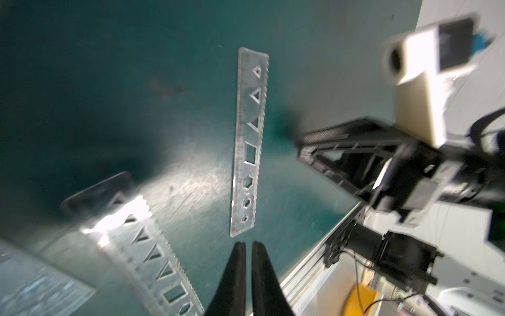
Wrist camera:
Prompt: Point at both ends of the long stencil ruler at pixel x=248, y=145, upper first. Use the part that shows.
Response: x=254, y=48 and x=242, y=237

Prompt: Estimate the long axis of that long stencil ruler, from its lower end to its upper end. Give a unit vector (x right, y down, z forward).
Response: [0.07, -0.96, -0.27]

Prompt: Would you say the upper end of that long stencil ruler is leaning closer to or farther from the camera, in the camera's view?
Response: closer

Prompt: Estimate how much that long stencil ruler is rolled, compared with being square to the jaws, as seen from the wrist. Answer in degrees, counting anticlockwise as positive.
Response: -4

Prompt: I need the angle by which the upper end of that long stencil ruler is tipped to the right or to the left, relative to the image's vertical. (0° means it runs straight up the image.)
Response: 4 degrees right

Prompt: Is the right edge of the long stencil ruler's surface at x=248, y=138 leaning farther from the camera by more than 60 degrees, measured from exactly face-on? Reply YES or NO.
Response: NO

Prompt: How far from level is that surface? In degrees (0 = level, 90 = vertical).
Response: 0 degrees

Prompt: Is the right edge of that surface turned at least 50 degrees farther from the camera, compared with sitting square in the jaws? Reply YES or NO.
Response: NO

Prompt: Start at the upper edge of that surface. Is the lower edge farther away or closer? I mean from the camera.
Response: farther away

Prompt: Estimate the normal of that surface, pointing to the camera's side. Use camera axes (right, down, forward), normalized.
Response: [0.66, 0.25, -0.71]

